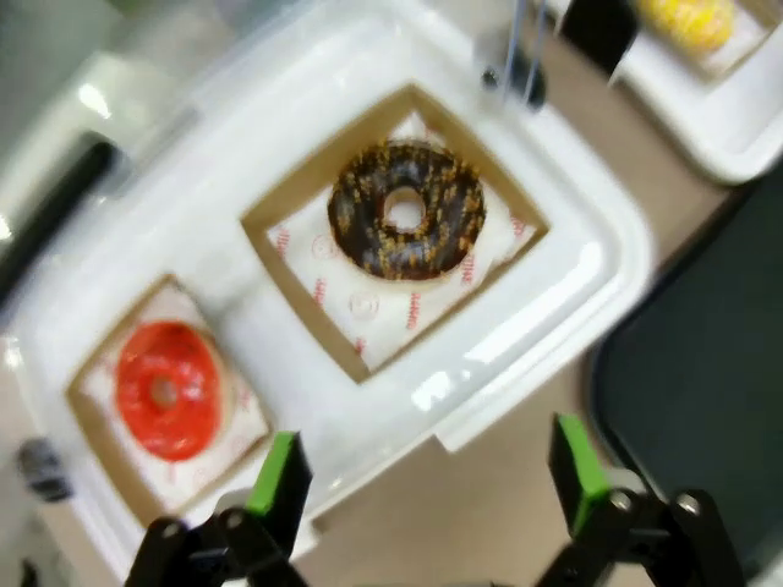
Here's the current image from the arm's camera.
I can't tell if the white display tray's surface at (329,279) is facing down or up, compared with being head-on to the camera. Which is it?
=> up
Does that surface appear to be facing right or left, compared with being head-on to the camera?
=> left
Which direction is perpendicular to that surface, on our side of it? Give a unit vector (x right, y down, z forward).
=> x=-0.14, y=-0.14, z=-0.98
